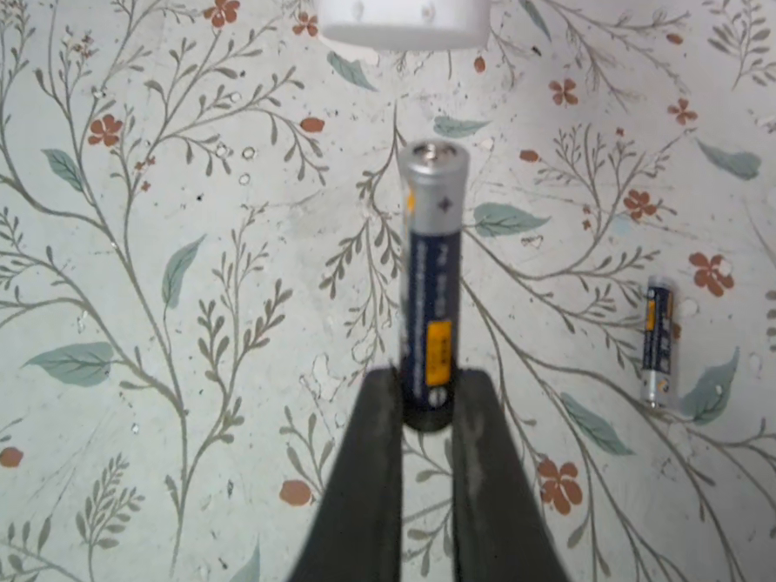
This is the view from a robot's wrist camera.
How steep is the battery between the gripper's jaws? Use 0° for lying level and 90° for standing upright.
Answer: 40°.
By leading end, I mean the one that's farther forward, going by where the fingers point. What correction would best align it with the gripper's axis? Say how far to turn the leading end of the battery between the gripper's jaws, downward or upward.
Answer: Turn it downward by 73°.
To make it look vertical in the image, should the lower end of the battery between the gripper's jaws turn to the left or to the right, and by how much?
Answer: Turn it to the right by 3°.
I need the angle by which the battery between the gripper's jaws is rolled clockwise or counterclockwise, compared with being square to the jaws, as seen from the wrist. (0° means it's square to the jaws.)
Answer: Clockwise by 3°.
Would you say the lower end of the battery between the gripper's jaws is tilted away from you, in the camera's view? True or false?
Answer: True.
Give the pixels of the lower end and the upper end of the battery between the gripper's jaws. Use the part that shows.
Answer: (422, 431) and (439, 140)
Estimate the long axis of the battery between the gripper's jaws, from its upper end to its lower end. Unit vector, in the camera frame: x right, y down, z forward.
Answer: (-0.03, 0.88, 0.48)
